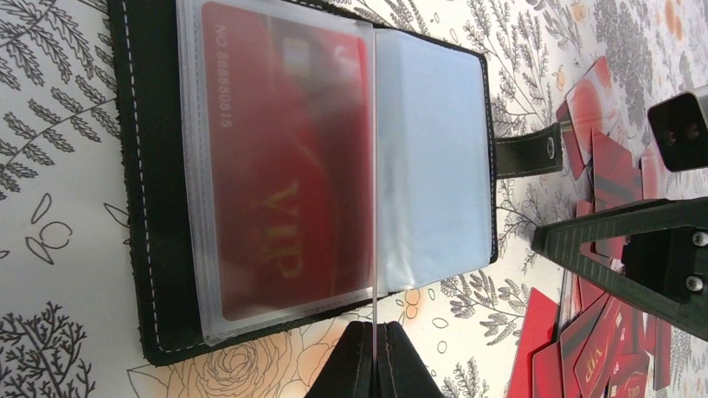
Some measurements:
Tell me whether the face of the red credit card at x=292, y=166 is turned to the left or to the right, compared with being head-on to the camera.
to the right
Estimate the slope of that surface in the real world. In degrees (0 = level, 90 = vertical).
4°
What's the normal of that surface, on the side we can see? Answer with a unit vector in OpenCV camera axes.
[0.54, -0.01, -0.84]
